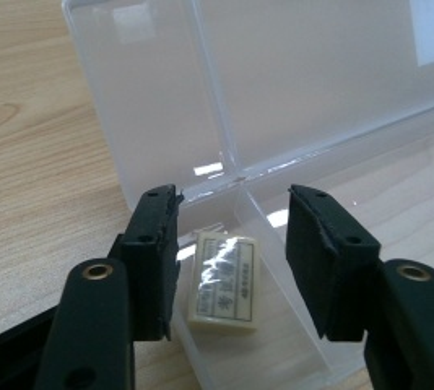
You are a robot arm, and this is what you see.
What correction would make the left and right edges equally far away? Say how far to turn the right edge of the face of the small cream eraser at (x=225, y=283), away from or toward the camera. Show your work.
Normal (right, down, forward): (0.09, -0.60, -0.79)
Result: turn it 7 degrees toward the camera
